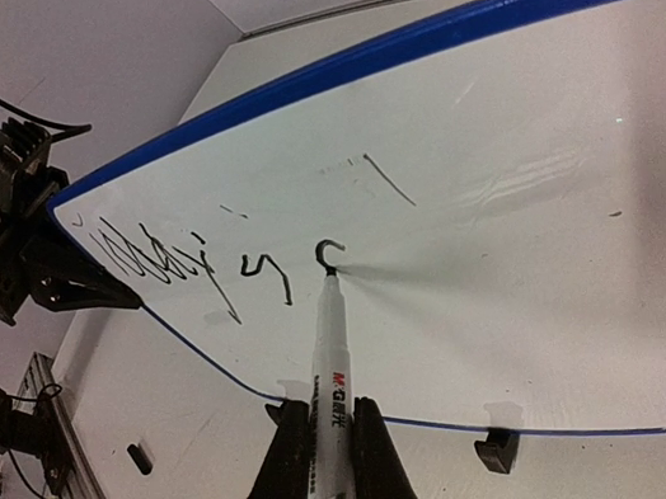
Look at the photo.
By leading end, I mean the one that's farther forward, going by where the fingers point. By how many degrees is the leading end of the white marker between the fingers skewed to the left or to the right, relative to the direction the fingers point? 0°
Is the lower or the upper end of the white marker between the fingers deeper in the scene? upper
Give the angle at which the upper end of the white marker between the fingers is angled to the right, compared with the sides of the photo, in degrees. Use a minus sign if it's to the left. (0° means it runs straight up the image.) 0
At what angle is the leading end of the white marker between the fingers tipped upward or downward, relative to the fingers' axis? 4° down
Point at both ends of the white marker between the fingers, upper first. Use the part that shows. <330, 254> and <331, 498>
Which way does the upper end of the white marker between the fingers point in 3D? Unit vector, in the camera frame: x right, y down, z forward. x=-0.01, y=-0.50, z=0.87
